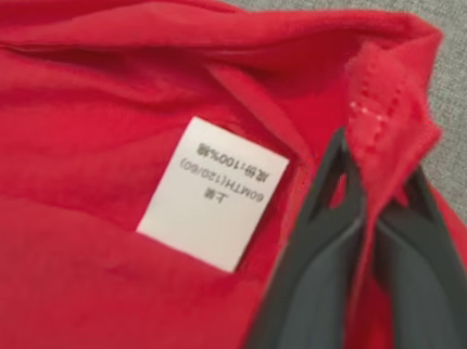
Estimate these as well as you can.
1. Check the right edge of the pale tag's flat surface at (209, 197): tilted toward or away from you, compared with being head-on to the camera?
toward
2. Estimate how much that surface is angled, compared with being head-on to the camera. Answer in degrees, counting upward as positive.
-11
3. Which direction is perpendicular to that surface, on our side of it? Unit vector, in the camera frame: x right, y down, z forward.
[-0.22, 0.14, -0.97]
